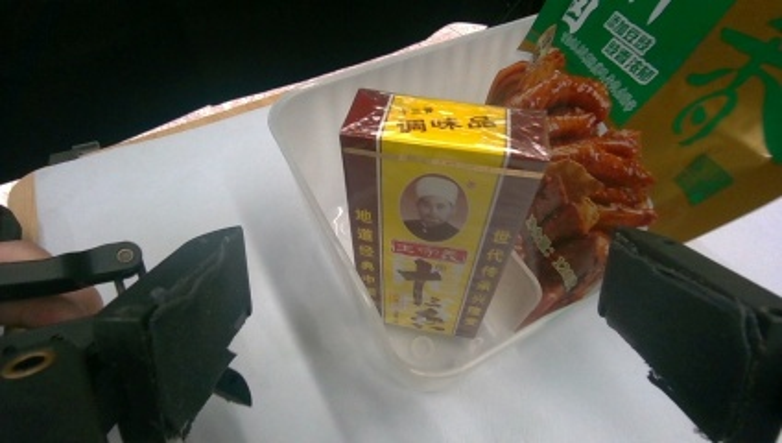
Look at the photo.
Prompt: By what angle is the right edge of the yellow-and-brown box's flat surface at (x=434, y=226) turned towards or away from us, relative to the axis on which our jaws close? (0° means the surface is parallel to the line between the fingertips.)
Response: Towards by 11 deg.

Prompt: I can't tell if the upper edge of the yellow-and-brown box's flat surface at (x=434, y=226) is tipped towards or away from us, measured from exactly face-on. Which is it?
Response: Towards.

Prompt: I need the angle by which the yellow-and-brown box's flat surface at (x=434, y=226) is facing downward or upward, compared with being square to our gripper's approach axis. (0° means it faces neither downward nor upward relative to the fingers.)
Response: Down by 33 deg.

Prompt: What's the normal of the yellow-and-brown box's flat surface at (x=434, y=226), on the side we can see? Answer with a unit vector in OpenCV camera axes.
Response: (-0.19, 0.76, -0.62)

